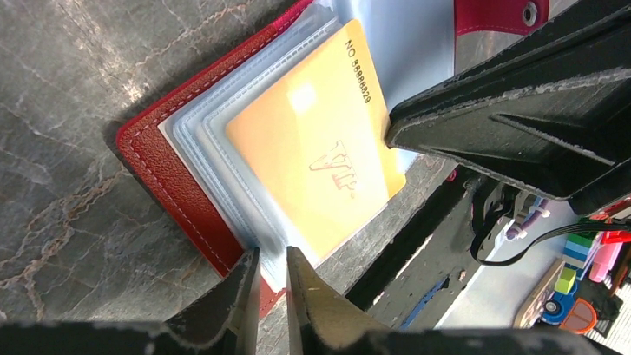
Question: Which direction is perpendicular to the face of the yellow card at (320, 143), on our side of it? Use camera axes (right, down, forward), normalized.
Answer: (0.60, 0.37, -0.71)

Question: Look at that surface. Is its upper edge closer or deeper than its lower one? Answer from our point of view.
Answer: closer

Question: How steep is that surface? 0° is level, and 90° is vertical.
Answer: 8°

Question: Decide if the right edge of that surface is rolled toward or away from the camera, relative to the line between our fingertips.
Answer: away

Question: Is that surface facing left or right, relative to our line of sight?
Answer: right

